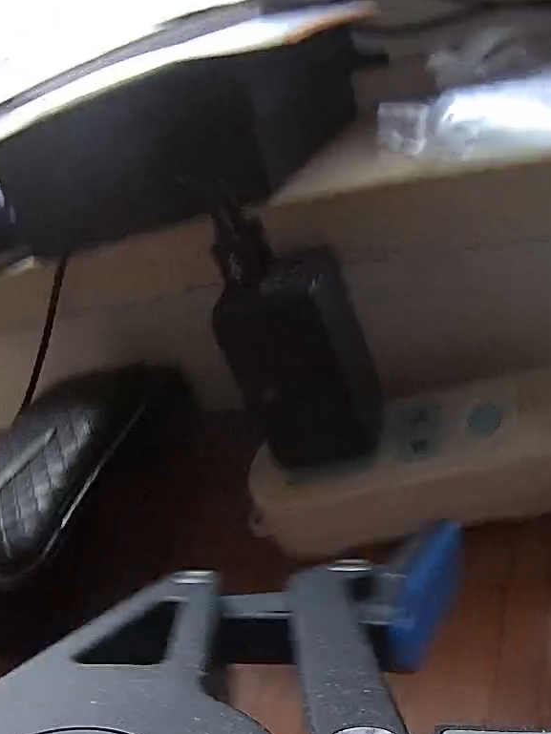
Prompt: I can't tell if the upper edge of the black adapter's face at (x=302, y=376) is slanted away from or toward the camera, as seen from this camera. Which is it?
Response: Toward

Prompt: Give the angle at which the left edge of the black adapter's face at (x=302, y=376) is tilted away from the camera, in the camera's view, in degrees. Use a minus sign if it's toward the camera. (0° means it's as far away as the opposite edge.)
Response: 11

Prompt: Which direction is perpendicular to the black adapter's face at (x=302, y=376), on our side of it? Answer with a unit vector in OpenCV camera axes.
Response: (-0.19, 0.52, -0.83)

